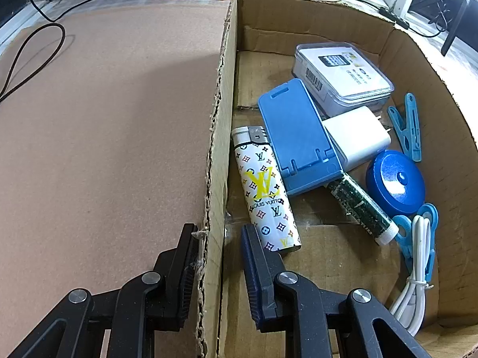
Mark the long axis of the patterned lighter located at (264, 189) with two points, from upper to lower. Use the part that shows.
(245, 125) and (282, 253)

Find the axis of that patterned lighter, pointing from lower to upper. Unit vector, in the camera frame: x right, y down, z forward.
[-0.21, -0.86, 0.47]

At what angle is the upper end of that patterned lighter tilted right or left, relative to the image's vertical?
16° left

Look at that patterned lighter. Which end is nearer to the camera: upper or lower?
lower

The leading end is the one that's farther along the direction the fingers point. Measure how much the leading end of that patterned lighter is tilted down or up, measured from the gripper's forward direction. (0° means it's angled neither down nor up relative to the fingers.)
42° up

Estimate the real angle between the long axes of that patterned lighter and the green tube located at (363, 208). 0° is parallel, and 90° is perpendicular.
25°

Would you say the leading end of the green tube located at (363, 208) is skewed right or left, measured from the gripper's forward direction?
left

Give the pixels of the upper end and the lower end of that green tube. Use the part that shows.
(333, 177) and (391, 240)

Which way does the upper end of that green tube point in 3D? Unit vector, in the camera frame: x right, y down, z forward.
[-0.60, -0.69, 0.41]

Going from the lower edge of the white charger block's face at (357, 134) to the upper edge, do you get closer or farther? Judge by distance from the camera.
farther

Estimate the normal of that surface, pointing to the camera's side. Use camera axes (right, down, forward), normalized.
[0.05, -0.42, -0.90]

